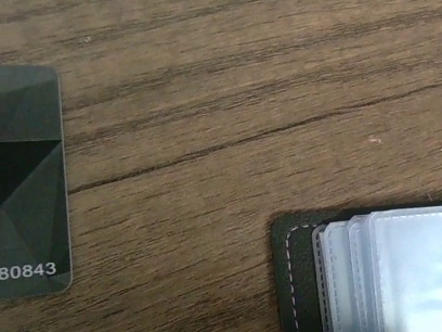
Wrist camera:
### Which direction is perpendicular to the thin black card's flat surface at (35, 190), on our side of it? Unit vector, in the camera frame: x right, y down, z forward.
[0.00, -0.27, -0.96]

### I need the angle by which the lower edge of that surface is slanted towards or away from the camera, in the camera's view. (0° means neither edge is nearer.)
13 deg towards.

